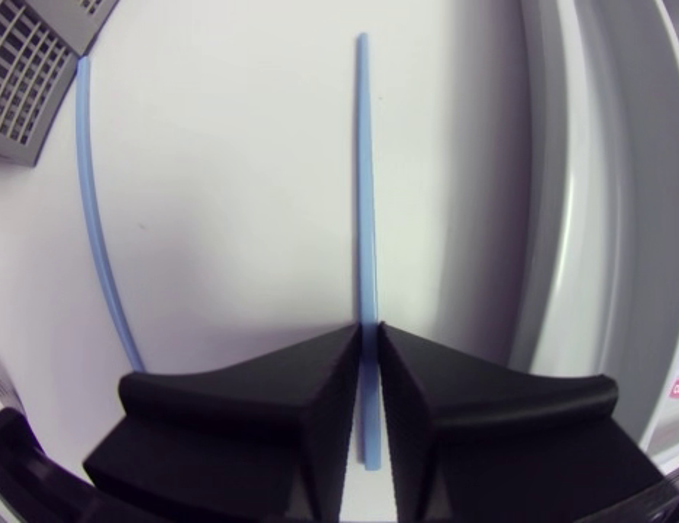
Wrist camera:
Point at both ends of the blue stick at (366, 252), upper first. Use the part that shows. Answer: (362, 34) and (372, 470)
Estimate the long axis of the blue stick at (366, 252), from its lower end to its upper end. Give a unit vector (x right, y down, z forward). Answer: x=-0.01, y=-1.00, z=0.08
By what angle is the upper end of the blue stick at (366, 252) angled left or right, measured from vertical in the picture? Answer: left by 1 deg
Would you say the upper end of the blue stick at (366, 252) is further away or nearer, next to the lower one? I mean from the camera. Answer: further away
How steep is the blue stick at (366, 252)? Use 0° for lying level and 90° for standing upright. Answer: 3 deg
